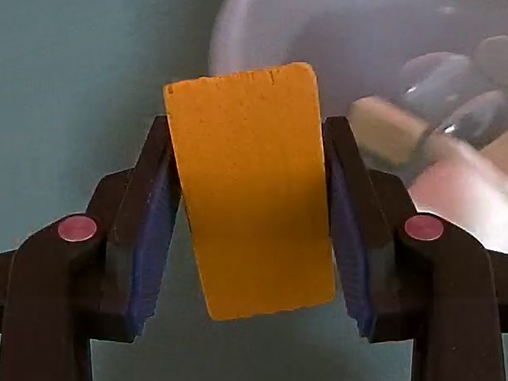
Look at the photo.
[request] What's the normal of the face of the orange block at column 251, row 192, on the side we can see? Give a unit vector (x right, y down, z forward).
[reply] [0.05, 0.46, -0.89]
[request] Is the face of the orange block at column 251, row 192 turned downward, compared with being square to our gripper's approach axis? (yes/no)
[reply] No
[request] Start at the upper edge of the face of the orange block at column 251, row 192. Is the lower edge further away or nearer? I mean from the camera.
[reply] Further away
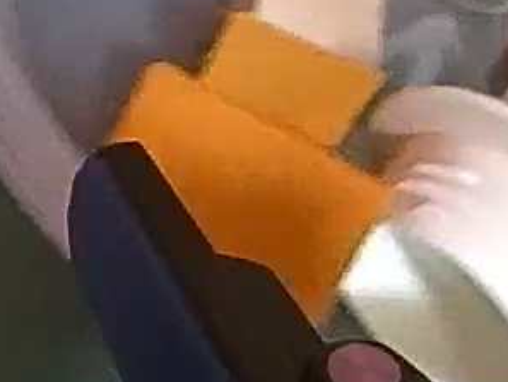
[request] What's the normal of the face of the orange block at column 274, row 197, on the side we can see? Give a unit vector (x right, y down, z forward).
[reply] [-0.39, -0.25, -0.89]
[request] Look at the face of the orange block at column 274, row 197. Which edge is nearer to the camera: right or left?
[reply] The right edge
